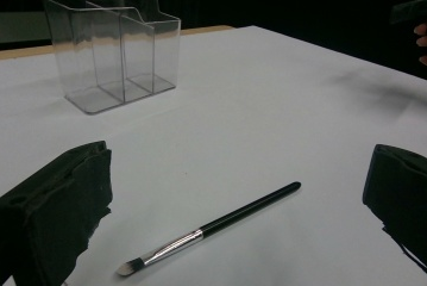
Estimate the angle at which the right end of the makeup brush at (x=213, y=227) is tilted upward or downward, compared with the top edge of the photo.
up by 26 degrees
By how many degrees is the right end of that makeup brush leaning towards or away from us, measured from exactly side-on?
away by 28 degrees
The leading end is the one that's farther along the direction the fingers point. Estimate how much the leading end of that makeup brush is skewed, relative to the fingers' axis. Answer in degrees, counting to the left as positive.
-55
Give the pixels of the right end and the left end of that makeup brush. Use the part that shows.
(x=300, y=183) and (x=117, y=274)
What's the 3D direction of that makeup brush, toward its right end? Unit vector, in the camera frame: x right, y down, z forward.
(0.82, -0.24, 0.51)
